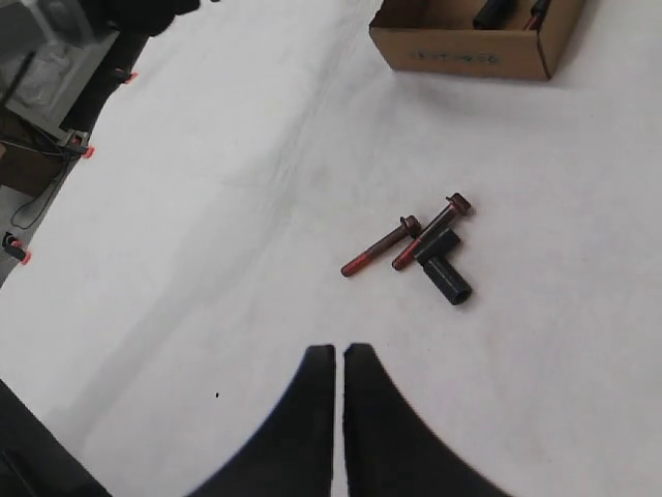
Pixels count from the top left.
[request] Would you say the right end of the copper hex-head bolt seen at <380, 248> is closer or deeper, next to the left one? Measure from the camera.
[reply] Closer
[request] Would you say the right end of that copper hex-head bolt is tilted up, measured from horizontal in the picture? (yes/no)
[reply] Yes
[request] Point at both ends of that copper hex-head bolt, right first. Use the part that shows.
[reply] <418, 221> and <342, 275>
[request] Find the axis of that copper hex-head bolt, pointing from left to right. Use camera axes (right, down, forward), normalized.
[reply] x=0.76, y=-0.56, z=-0.33
